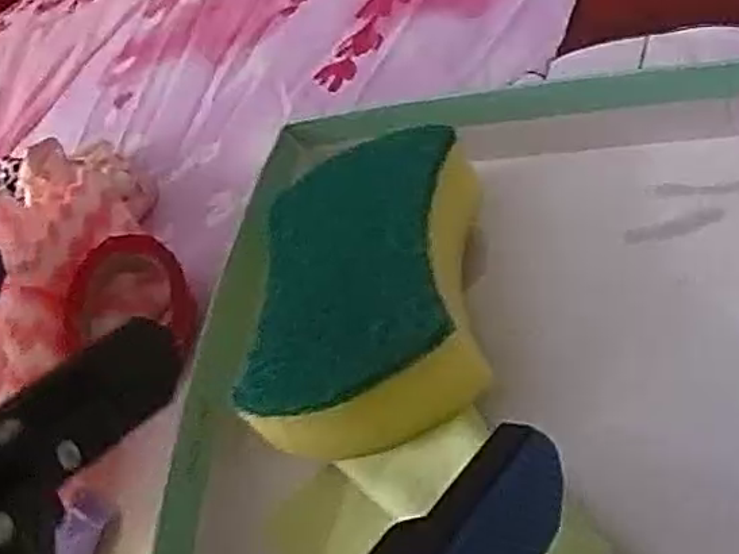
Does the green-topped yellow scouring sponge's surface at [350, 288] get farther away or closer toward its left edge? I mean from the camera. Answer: Farther away.
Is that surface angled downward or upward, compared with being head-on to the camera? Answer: Upward.
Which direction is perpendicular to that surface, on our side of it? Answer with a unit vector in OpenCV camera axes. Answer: x=-0.56, y=-0.55, z=-0.62
